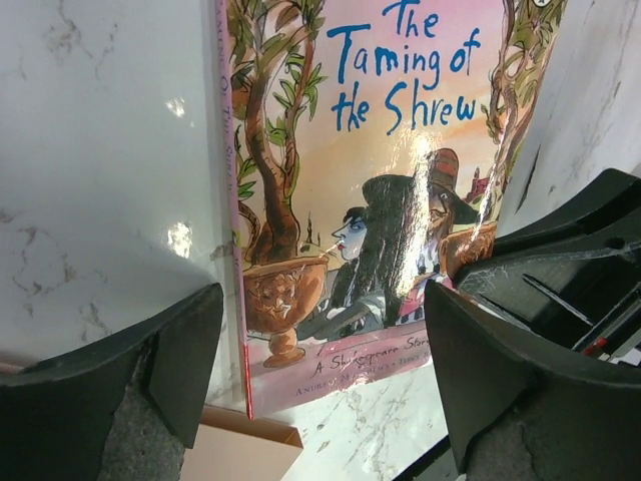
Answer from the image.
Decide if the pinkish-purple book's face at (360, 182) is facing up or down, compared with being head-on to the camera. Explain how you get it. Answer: Normal (right, down, forward): x=0.37, y=0.43, z=-0.82
Result: Down
